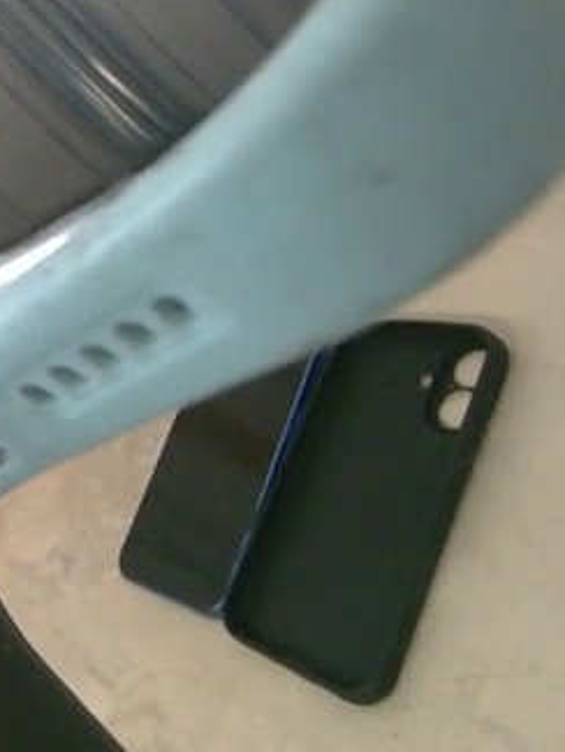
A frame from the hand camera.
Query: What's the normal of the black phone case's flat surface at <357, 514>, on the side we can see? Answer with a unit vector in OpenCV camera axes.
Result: [-0.60, -0.45, -0.67]
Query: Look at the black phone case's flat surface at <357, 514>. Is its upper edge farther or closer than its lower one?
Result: farther
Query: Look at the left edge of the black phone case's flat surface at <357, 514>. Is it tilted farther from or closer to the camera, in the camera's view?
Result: farther
